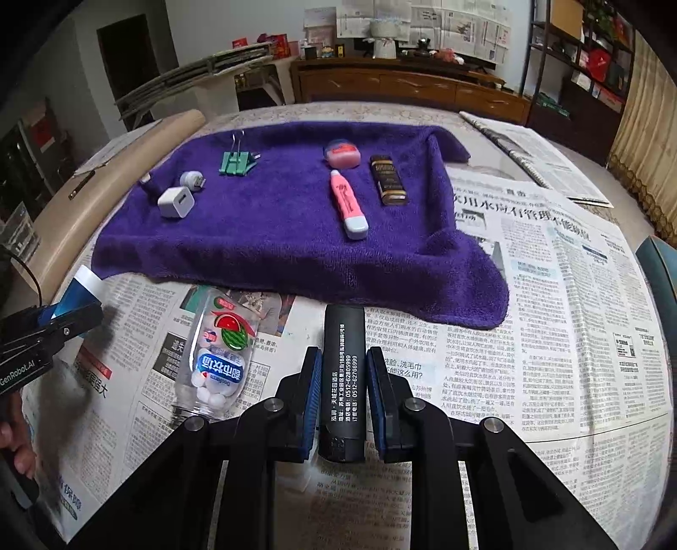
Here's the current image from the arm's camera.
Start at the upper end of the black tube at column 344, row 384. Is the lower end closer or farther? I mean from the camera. closer
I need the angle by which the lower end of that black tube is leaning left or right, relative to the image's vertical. left by 3 deg
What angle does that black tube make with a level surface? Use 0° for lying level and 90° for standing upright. 1 deg
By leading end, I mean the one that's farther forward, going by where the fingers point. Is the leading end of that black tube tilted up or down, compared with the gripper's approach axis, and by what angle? up by 42 deg
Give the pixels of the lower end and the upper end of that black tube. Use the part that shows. column 340, row 462 and column 347, row 305
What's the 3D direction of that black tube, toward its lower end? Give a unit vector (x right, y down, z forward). x=-0.05, y=0.80, z=-0.60
